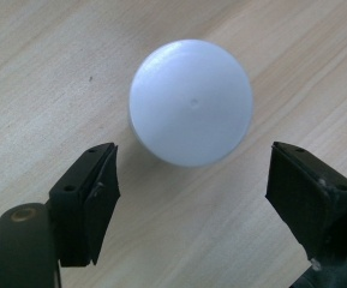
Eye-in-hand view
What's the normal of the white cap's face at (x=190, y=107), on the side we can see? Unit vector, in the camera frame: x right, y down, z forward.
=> (0.17, 0.09, -0.98)
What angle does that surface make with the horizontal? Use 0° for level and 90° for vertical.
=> 2°
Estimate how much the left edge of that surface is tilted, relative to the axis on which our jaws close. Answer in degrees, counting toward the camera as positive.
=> 9
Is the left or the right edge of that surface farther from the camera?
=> right
